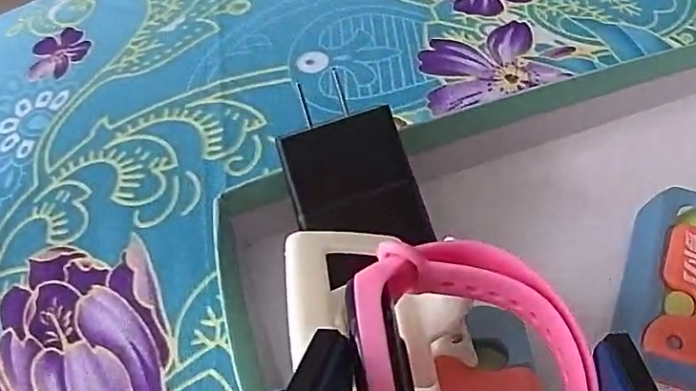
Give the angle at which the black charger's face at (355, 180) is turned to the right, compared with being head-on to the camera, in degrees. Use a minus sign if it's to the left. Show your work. Normal (right, down, forward): [0.10, 0.05, -0.99]
Result: 7
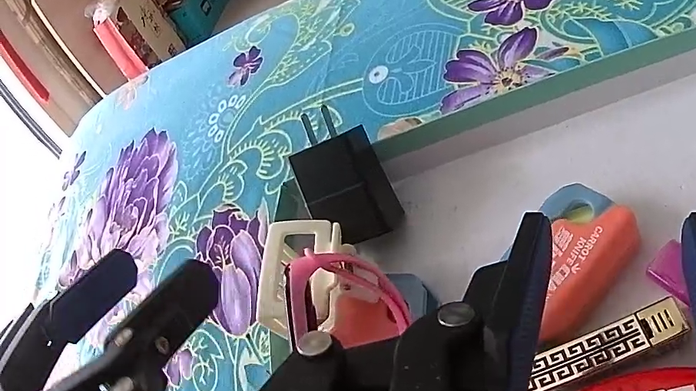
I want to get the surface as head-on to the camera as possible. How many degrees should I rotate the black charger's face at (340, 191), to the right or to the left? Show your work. Normal (right, down, forward): [-0.39, 0.22, -0.89]
Result: turn it to the right by 25 degrees
